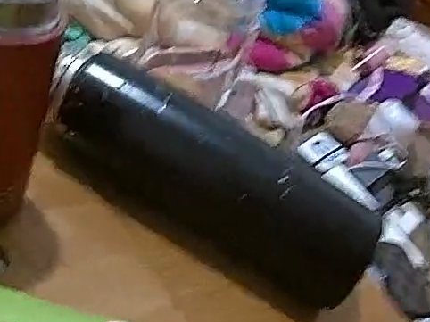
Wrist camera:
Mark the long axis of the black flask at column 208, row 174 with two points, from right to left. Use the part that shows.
column 365, row 273 and column 46, row 81
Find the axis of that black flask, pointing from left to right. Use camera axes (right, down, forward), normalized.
(0.86, 0.50, -0.09)
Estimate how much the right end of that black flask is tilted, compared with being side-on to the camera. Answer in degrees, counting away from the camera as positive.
-6
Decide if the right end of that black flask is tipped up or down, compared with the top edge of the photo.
Down
